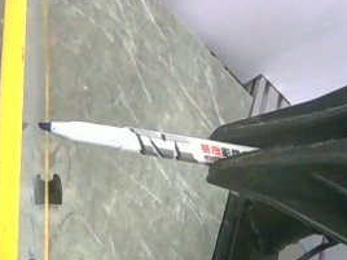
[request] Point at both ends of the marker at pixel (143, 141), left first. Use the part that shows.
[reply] (39, 124) and (253, 159)
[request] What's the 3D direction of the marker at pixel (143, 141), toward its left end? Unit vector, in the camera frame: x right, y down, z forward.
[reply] x=-0.97, y=-0.17, z=-0.20
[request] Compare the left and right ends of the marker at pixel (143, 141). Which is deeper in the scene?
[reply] the right end
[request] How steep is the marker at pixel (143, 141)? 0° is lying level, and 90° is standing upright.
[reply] 30 deg
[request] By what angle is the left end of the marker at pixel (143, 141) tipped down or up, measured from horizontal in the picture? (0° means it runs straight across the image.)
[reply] 9 deg up
